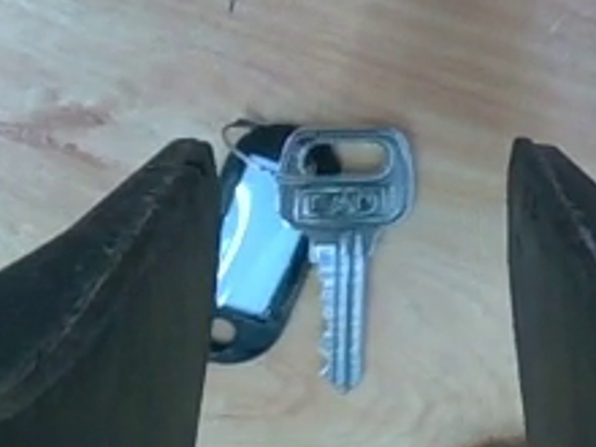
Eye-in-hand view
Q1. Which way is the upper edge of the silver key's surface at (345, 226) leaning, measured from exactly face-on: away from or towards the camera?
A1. Towards

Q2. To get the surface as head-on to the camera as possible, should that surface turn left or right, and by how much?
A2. Turn it left by 4°

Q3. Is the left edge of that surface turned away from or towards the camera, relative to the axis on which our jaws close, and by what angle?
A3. Towards by 6°

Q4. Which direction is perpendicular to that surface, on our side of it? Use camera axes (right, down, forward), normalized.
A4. x=0.03, y=0.38, z=-0.92

